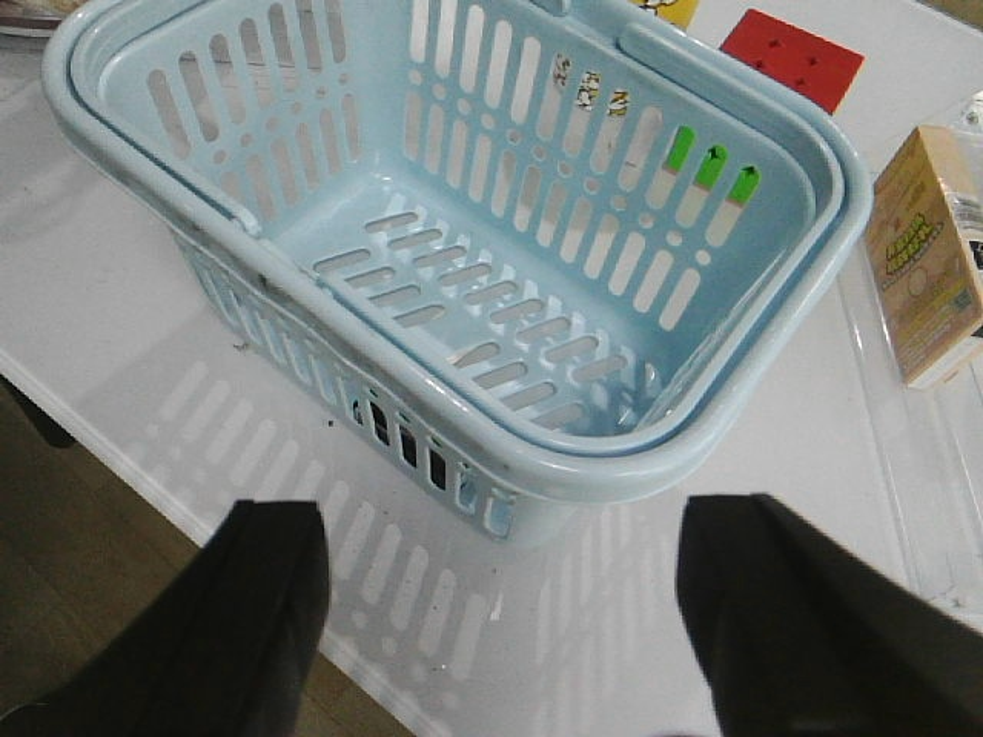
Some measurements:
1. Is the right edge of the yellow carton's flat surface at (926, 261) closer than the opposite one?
Yes
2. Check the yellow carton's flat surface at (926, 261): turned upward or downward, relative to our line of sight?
Up
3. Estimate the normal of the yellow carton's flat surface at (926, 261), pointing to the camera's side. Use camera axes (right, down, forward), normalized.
x=-0.99, y=-0.10, z=-0.07
